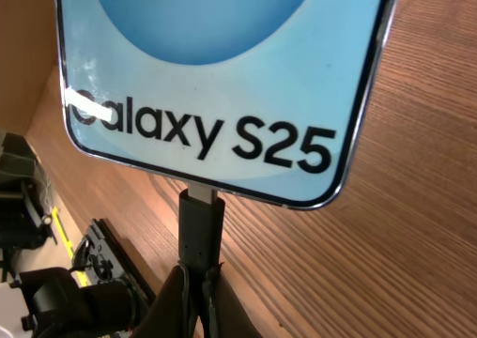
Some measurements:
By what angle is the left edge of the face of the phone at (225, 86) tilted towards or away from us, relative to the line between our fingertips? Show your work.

Normal (right, down, forward): (-0.30, 0.26, -0.92)
Line between the fingertips: (0.99, 0.01, 0.13)
Result: away by 24°

